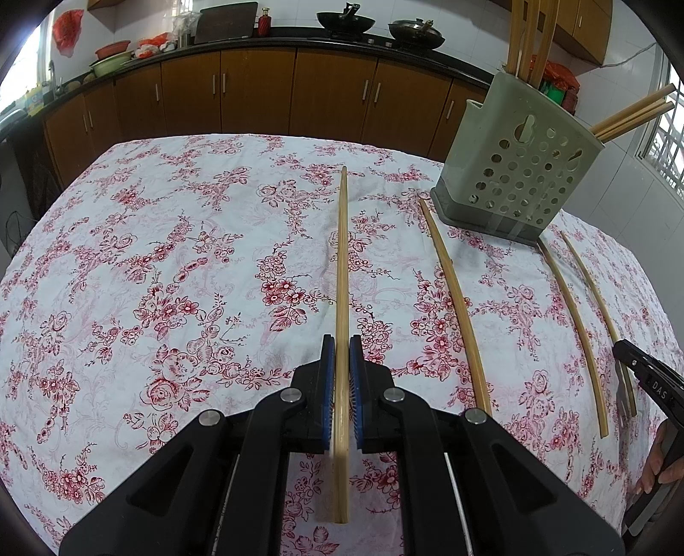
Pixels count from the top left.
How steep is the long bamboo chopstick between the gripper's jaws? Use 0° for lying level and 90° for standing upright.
0 deg

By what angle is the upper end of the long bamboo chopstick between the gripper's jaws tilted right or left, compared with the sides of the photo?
0 deg

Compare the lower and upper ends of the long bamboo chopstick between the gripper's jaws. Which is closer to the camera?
The lower end

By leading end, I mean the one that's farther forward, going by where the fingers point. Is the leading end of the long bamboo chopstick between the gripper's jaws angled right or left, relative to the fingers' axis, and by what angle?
Right by 1 deg

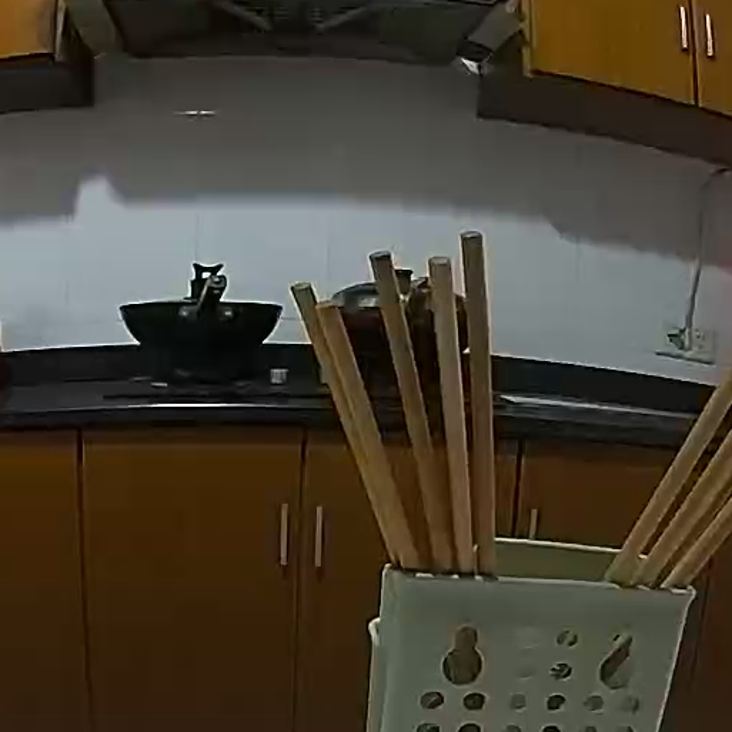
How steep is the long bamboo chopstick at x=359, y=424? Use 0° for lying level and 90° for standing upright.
60 deg

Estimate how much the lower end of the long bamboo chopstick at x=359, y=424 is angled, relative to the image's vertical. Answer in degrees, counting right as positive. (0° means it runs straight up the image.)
19

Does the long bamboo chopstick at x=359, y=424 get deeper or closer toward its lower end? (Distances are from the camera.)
Deeper

